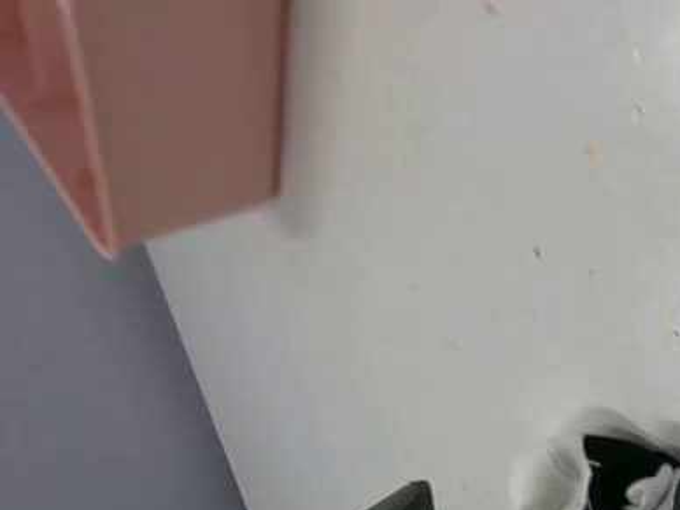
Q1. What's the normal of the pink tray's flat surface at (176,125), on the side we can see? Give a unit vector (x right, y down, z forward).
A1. (0.59, 0.64, -0.50)

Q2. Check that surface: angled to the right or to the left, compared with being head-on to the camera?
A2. right

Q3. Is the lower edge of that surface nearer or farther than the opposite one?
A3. farther

